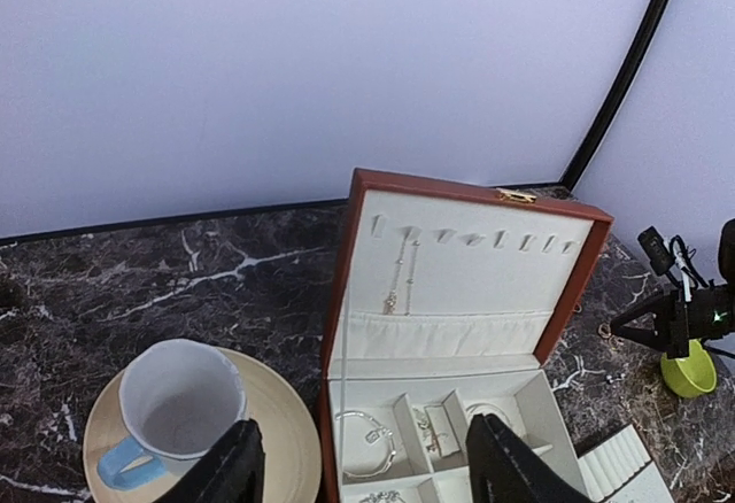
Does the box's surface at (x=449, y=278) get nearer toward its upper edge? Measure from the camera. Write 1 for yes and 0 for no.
1

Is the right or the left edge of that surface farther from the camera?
the right edge

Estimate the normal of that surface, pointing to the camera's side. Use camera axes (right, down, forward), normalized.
(0.20, 0.49, -0.85)

